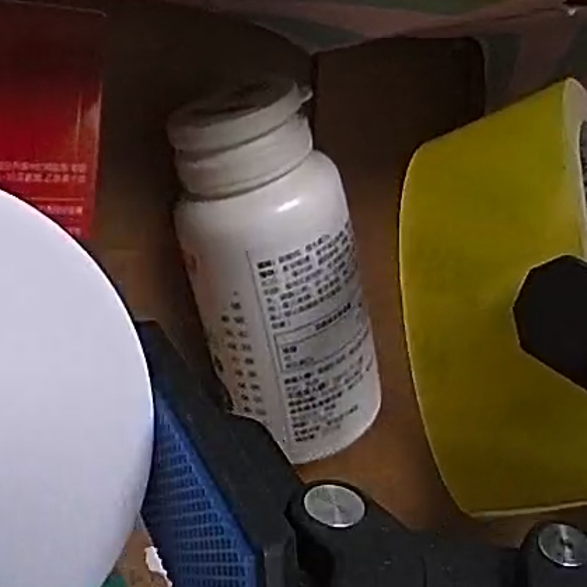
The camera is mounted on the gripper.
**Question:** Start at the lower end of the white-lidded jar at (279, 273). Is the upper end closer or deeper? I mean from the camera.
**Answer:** Closer.

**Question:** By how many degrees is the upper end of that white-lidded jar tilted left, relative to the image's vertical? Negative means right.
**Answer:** 14

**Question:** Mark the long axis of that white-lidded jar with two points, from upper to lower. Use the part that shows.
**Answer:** (227, 89) and (318, 459)

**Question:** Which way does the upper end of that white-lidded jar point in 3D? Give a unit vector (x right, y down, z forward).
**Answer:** x=-0.24, y=-0.90, z=-0.37

